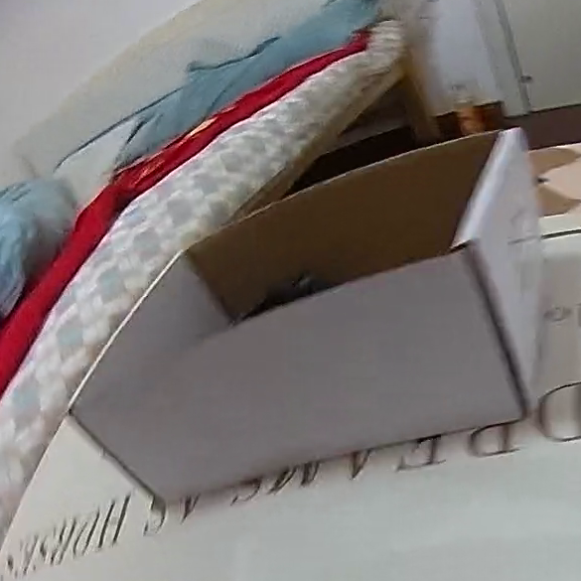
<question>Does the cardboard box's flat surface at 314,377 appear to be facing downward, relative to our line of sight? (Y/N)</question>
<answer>Y</answer>
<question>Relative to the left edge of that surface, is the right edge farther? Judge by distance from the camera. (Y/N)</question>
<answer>N</answer>
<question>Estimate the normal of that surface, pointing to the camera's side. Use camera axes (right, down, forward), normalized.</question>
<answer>x=-0.29, y=0.55, z=-0.78</answer>
